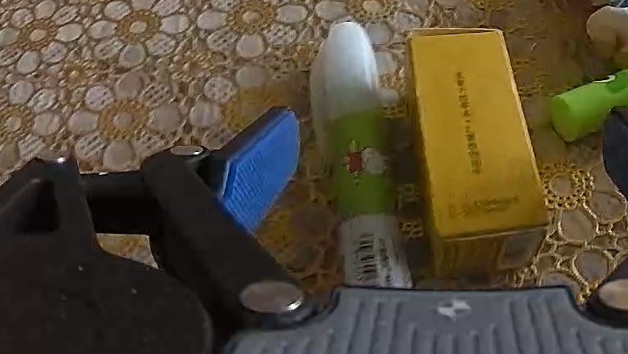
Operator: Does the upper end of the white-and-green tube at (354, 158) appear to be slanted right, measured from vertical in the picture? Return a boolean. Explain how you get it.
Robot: Ends: upper (334, 22); lower (378, 292)
Result: false
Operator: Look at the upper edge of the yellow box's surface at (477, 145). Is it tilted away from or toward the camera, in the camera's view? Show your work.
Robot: Normal (right, down, forward): x=-0.10, y=-0.48, z=-0.87
Result: away
